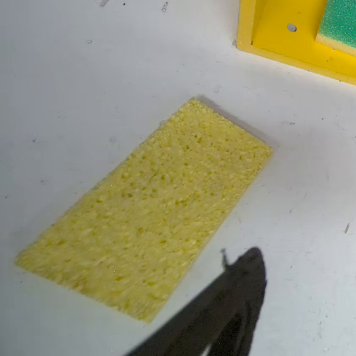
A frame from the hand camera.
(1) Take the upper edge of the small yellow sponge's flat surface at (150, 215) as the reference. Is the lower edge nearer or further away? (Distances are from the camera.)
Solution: nearer
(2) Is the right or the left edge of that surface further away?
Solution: the left edge
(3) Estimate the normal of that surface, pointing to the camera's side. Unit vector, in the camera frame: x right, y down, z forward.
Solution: x=-0.09, y=-0.24, z=-0.97
